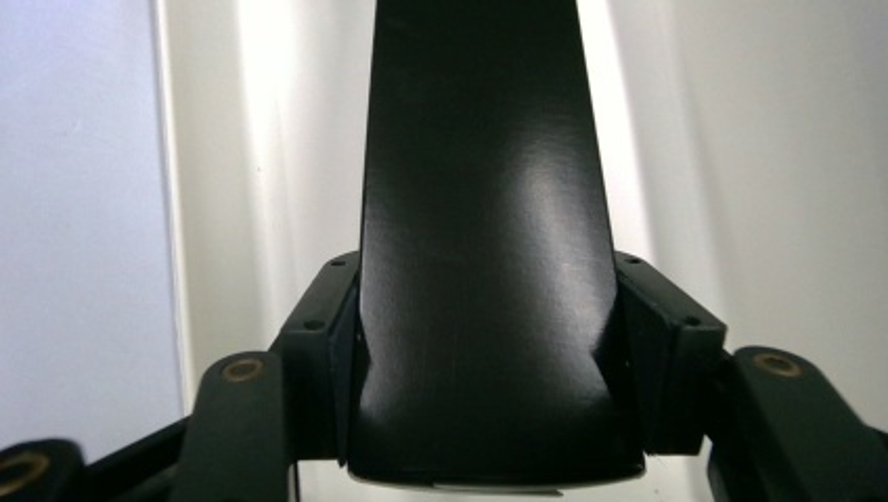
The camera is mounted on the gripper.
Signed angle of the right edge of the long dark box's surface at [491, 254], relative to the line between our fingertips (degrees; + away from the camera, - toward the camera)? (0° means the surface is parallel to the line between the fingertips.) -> -1
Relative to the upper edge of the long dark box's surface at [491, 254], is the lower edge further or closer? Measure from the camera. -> Closer.
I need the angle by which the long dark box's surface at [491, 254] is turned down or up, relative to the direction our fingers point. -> Up by 33°.
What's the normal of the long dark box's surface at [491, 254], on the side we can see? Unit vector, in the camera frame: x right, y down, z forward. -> (0.00, -0.26, -0.97)
